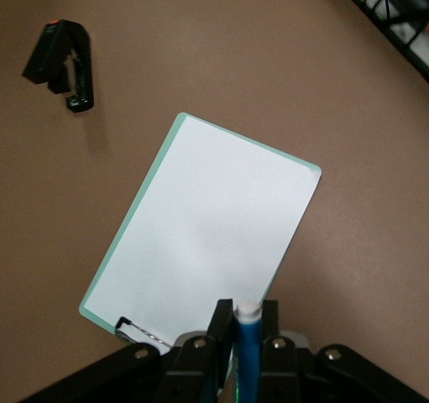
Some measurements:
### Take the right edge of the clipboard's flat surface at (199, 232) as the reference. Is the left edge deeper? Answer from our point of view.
yes

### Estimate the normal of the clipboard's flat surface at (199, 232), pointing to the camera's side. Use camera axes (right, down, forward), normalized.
(-0.32, -0.19, -0.93)

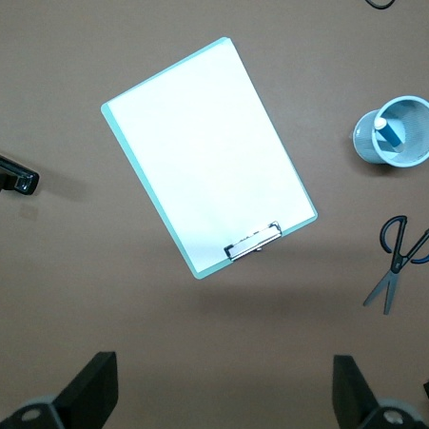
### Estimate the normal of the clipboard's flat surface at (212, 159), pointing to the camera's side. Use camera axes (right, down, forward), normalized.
(-0.11, 0.10, -0.99)

